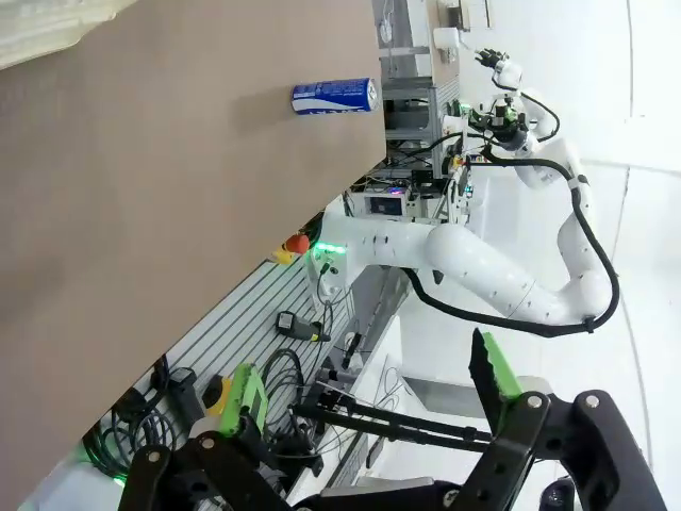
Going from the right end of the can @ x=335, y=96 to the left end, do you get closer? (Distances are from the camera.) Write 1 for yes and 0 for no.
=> 0
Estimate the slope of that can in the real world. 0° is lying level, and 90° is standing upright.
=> 87°
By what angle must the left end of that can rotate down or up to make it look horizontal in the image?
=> Turn it up by 6°
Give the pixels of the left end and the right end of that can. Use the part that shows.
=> x=291, y=102 and x=379, y=93
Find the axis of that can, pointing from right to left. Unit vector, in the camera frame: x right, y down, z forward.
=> [-0.92, -0.06, 0.38]
